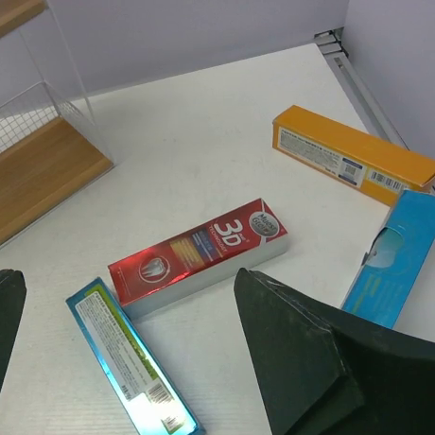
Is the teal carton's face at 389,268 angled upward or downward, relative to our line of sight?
Up.
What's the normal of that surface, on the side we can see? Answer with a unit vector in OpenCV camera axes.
(-0.03, -0.54, -0.84)
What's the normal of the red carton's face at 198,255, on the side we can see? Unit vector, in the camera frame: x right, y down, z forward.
(-0.05, -0.57, -0.82)
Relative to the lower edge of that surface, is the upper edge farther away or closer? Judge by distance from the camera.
Farther away.
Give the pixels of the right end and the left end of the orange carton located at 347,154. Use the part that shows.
433,192 and 273,122
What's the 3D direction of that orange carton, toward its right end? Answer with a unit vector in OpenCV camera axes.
(0.73, 0.52, -0.45)
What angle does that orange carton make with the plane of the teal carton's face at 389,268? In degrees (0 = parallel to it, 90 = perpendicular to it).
5 deg.
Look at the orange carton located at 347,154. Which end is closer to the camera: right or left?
Right.
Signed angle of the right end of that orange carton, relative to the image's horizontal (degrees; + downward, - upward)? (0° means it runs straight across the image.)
24
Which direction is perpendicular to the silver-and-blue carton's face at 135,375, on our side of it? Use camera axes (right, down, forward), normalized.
(-0.08, -0.57, -0.82)
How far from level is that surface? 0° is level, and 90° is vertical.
1 deg.
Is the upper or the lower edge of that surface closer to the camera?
Lower.
